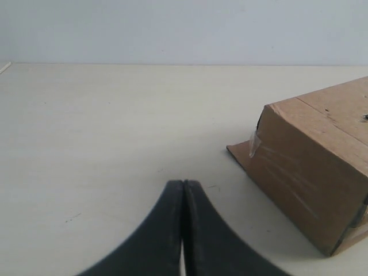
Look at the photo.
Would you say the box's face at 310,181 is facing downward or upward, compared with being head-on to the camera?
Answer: Down.
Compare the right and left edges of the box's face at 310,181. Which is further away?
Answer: Left.
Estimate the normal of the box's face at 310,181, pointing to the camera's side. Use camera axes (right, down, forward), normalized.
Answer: (-0.90, 0.22, -0.38)
